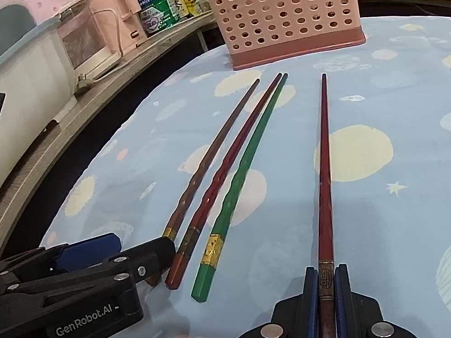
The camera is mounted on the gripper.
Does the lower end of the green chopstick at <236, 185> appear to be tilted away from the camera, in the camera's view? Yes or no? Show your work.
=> Ends: lower <197, 301>; upper <286, 73>
Axis, upper to lower (right, down, forward): [-0.32, 0.70, -0.64]
Result: No
